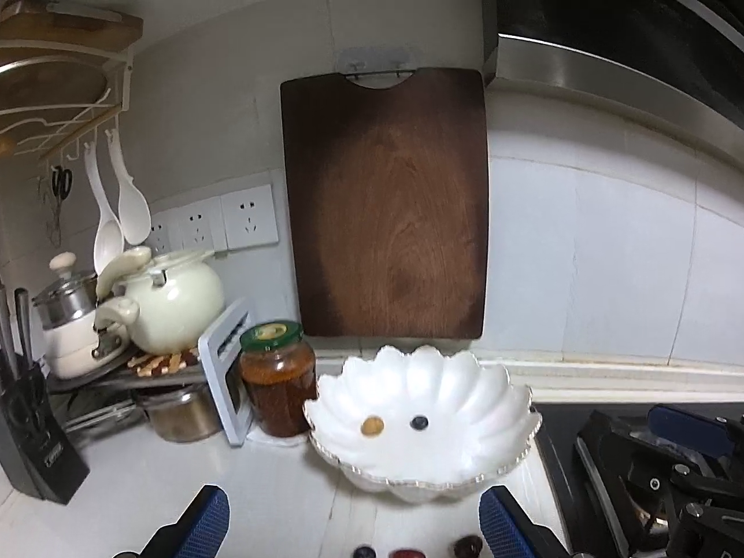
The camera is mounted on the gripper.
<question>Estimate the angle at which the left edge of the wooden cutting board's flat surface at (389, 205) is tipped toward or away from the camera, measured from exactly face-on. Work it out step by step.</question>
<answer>Normal (right, down, forward): (-0.12, 0.24, -0.96)
Result: Away by 4°.</answer>
